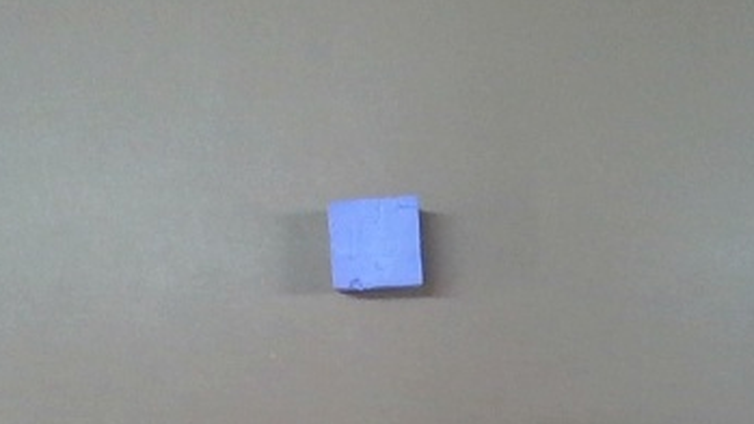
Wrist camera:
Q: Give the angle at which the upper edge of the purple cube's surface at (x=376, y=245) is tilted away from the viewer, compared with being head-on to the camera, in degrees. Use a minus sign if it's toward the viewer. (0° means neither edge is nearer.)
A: 5
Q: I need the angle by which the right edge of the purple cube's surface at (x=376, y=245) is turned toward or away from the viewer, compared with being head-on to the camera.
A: toward the viewer by 1 deg
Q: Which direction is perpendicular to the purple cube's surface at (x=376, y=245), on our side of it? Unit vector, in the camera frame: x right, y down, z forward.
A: x=-0.01, y=-0.12, z=-0.99
